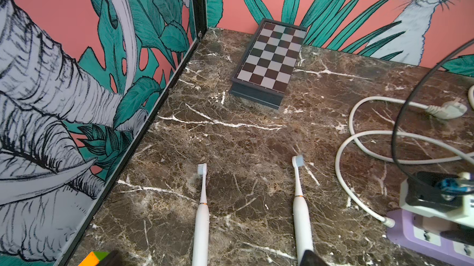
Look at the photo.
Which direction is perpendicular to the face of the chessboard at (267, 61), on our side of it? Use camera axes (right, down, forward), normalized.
x=0.09, y=-0.55, z=-0.83
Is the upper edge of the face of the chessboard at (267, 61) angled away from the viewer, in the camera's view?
Yes.
